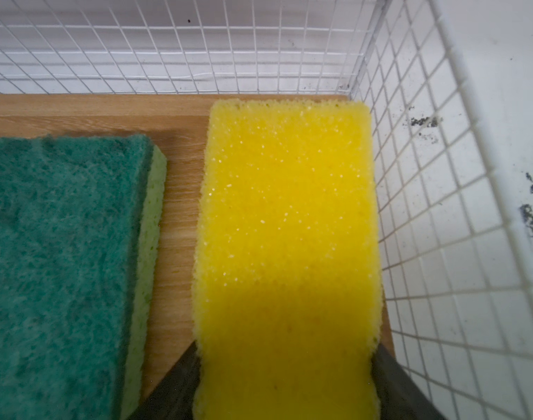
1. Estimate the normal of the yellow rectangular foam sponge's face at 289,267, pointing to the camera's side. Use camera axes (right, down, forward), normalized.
(-0.03, -0.15, -0.99)
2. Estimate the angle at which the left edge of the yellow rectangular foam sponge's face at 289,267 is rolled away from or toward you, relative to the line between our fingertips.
toward by 2°
